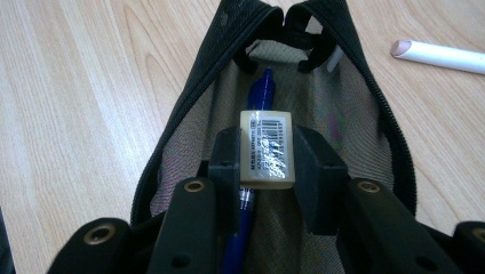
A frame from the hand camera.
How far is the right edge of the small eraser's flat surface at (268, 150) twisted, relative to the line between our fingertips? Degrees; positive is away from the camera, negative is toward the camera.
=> -1
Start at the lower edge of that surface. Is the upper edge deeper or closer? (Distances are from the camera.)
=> Deeper.
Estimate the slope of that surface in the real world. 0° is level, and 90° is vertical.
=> 4°.
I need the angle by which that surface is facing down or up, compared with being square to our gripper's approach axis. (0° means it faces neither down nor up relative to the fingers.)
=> Up by 37°.
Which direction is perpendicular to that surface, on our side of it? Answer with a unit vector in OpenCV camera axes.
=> (-0.01, -0.32, -0.95)
